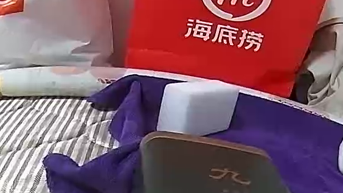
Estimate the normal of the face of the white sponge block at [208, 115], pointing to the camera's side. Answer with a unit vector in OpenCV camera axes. (0.74, 0.27, -0.62)
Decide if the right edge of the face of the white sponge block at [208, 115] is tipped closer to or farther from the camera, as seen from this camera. Farther
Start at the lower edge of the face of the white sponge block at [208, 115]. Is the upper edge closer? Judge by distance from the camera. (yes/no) Yes
